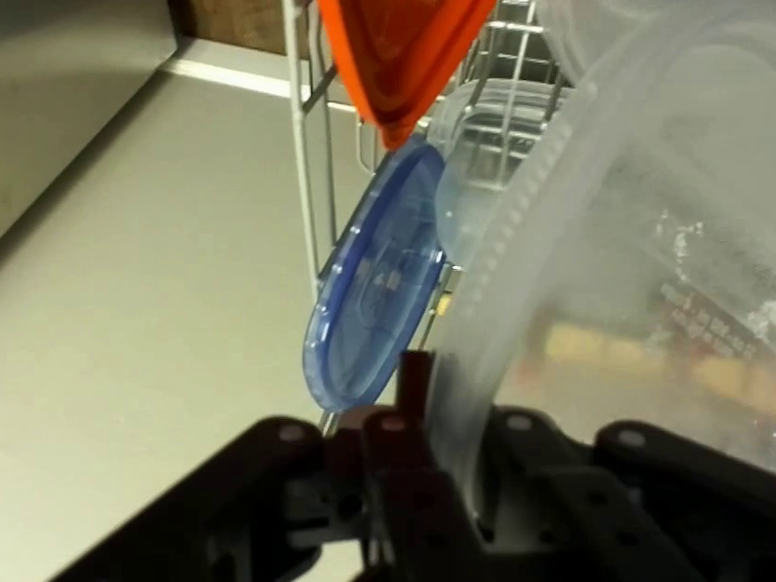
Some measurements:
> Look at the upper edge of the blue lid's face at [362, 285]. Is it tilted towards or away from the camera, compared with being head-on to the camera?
towards
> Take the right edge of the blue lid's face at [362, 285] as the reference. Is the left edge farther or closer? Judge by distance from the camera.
closer
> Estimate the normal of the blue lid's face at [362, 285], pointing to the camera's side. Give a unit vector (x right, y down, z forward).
x=0.88, y=0.35, z=-0.33
